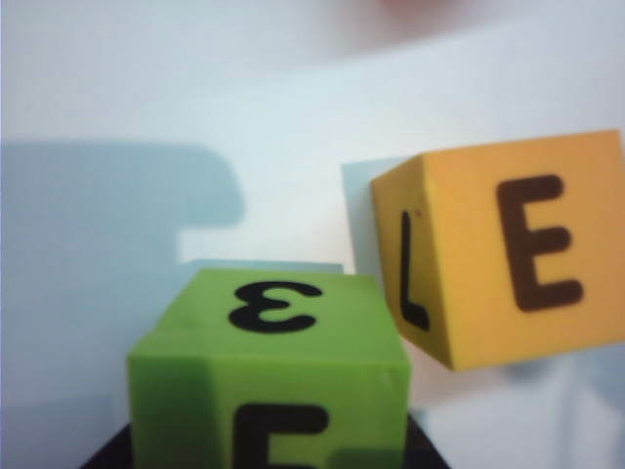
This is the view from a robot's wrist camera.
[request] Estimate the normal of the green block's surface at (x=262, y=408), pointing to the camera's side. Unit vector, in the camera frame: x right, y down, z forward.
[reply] x=0.01, y=0.19, z=-0.98
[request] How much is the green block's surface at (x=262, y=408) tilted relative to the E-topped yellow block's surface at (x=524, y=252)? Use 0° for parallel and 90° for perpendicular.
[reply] 16°
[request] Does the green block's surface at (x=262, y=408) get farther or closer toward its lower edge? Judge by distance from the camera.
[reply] farther
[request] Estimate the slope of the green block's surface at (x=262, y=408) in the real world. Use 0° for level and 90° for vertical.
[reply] 14°
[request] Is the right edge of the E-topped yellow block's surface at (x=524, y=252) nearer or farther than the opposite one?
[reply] farther
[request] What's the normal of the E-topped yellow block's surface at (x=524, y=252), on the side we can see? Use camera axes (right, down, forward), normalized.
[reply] x=0.10, y=-0.06, z=-0.99
